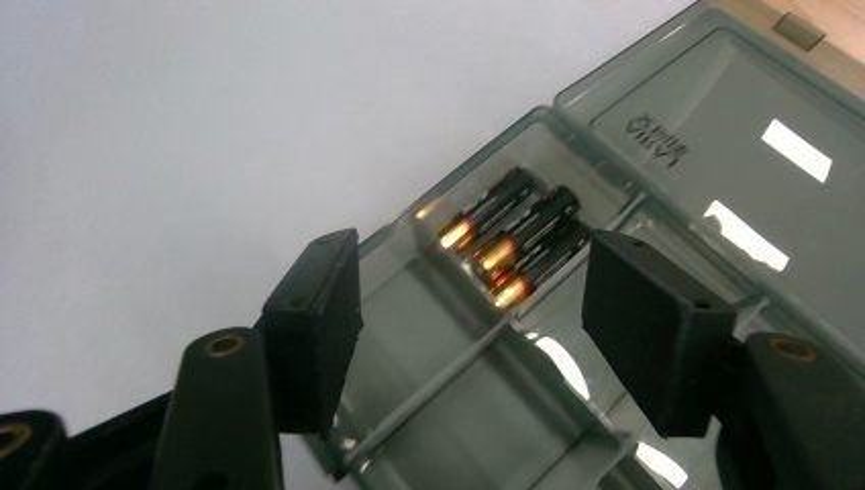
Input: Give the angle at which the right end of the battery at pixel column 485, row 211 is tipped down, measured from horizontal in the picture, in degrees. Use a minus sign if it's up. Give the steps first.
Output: Ends: right column 529, row 175; left column 442, row 246
Result: -39
